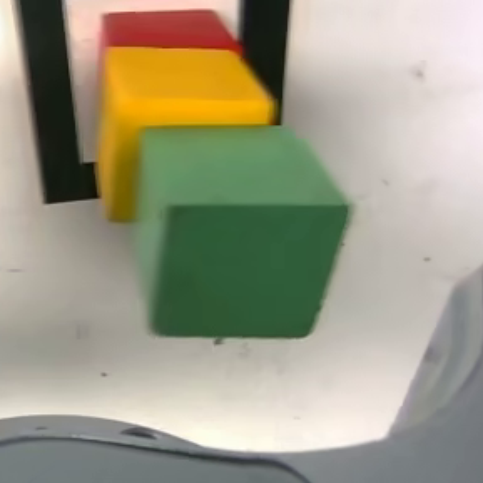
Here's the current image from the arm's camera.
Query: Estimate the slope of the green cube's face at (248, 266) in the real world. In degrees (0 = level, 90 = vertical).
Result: 4 degrees.
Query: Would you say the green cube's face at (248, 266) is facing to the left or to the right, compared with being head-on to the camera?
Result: Right.
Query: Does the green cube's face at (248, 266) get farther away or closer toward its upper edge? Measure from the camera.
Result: Closer.
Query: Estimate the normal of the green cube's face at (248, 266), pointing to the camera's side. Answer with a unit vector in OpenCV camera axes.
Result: (0.20, 0.54, -0.82)
